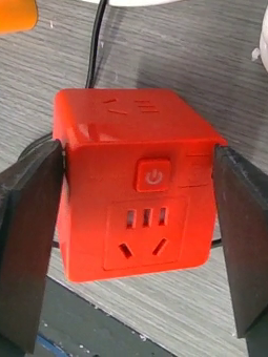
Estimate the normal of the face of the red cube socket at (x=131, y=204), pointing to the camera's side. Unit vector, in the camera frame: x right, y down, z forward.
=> [0.26, 0.46, -0.85]
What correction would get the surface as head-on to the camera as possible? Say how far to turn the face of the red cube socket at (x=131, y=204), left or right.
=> Turn it 17 degrees left.
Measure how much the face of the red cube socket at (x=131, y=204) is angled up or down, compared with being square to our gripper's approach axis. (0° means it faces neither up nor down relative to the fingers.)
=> 31 degrees up.
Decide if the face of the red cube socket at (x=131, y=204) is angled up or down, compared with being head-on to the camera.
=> Down.
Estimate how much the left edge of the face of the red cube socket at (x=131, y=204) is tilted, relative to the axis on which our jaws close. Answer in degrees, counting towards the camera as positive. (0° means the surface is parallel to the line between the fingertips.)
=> 16
